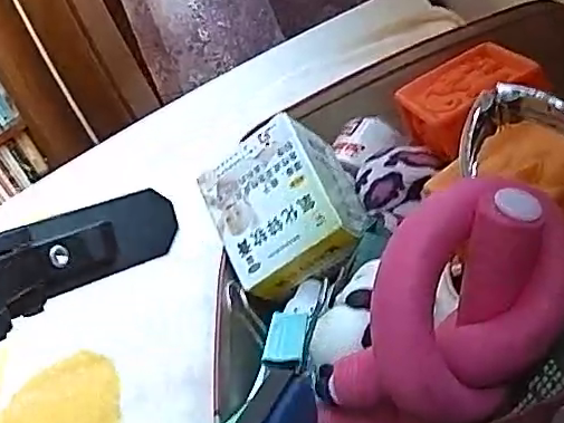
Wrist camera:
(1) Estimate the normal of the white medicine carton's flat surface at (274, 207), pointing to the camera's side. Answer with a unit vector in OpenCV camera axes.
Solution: [-0.46, -0.18, -0.87]
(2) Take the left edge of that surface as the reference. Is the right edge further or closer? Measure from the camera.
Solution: closer
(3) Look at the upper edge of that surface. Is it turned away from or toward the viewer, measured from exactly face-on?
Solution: away from the viewer
